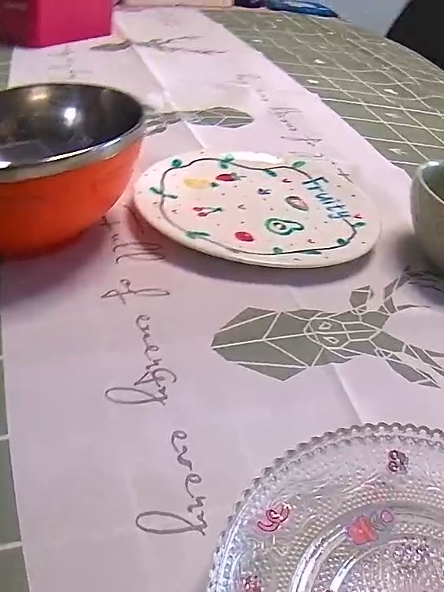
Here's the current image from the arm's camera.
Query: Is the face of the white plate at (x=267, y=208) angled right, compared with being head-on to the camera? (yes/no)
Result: yes
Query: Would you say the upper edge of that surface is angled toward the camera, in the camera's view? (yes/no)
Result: no
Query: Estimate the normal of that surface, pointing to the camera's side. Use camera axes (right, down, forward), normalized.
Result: x=0.10, y=-0.78, z=-0.62
